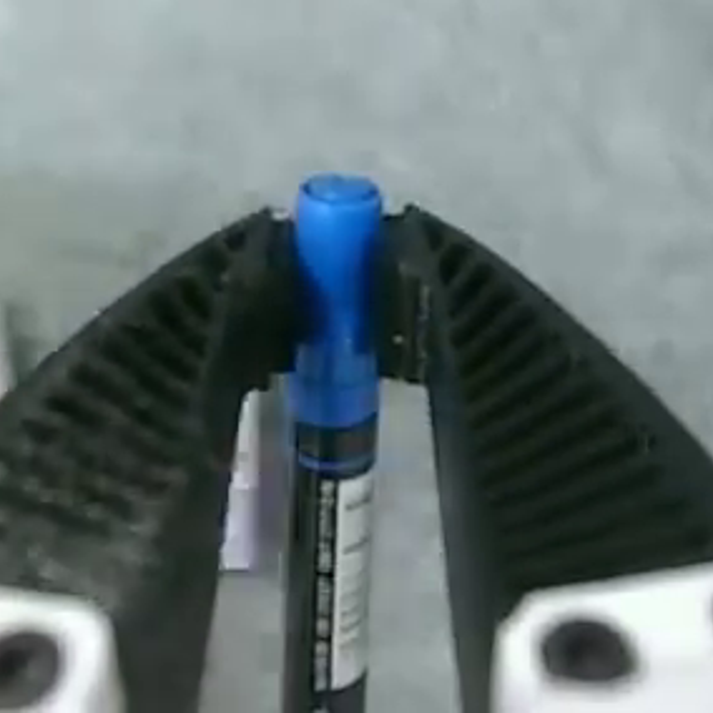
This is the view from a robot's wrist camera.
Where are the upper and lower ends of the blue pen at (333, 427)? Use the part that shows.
(338, 177) and (327, 711)
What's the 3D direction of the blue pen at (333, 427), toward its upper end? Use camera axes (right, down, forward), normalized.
x=0.02, y=-0.93, z=-0.37
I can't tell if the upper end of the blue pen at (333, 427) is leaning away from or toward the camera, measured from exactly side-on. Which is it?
toward the camera
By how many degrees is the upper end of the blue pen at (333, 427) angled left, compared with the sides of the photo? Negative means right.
-1
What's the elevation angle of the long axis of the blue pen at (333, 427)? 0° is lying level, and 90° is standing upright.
9°
